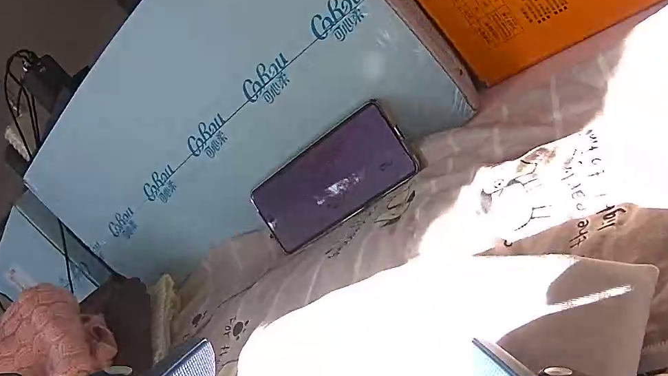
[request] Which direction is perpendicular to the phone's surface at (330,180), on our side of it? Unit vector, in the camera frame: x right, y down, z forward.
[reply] (-0.43, 0.18, -0.89)
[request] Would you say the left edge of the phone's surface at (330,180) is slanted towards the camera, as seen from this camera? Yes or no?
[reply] no
